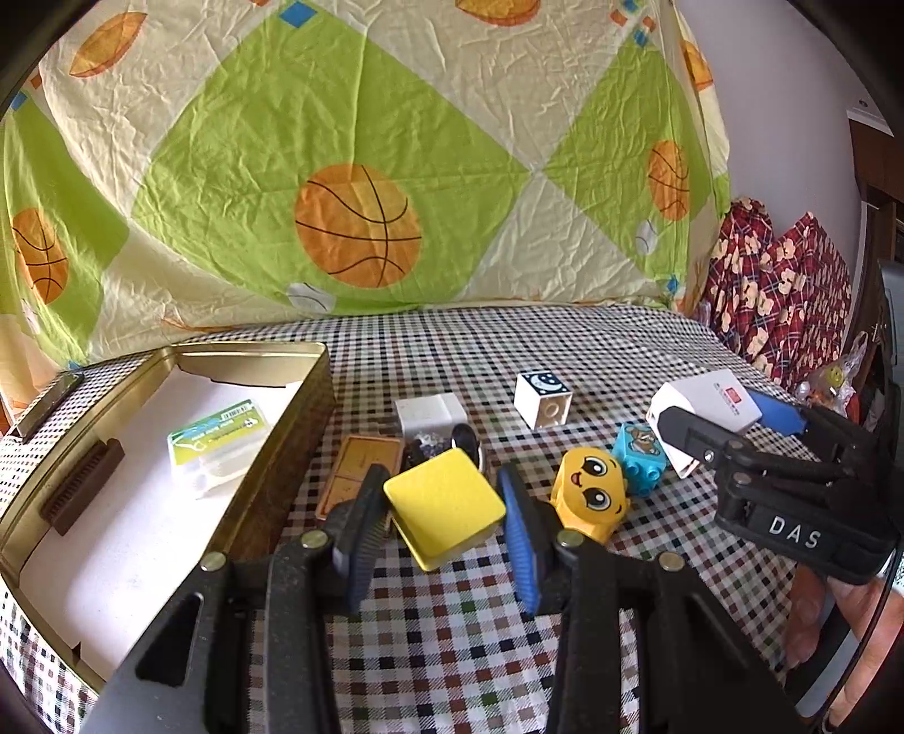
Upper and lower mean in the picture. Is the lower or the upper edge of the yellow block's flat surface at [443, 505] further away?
The upper edge

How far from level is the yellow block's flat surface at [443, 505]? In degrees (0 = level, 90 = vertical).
19°

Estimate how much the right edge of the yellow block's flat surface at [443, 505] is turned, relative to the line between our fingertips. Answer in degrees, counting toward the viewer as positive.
2

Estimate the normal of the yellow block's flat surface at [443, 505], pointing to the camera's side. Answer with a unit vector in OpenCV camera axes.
x=0.00, y=-0.68, z=-0.73

